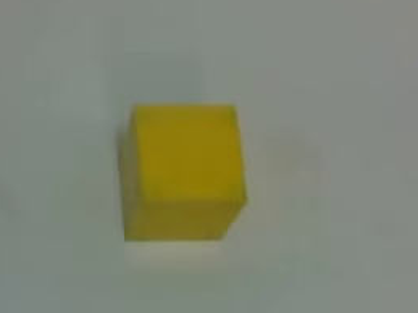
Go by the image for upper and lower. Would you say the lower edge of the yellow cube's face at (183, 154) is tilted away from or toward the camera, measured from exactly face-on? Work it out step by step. Normal (right, down, forward): x=0.13, y=-0.43, z=-0.89
Result: toward the camera
